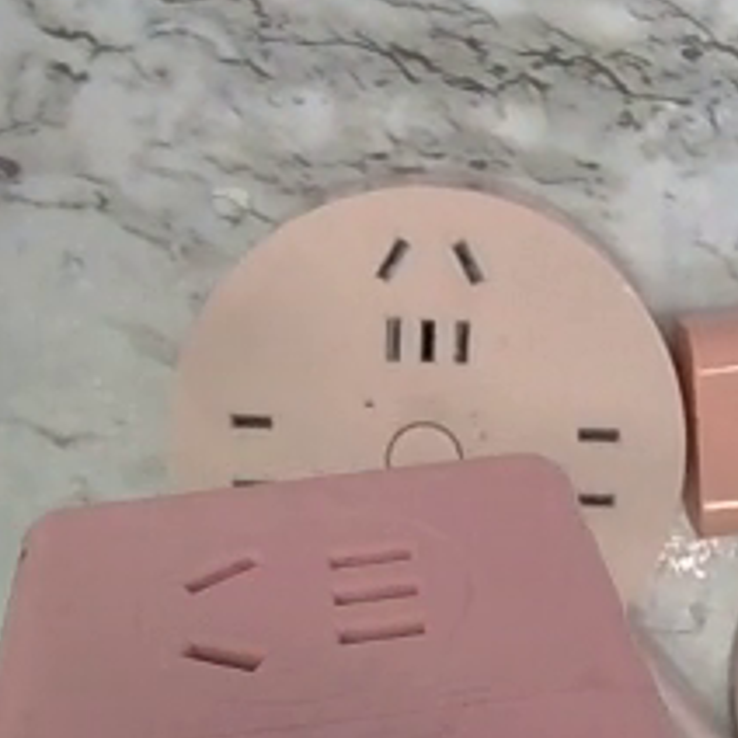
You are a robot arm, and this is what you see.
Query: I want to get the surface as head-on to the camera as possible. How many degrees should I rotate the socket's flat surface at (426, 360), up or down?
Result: turn it 10° up
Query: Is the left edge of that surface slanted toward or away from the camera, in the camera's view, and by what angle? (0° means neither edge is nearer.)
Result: 2° away from the camera
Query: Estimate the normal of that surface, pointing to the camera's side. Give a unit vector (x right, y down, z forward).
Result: x=-0.07, y=0.18, z=-0.98
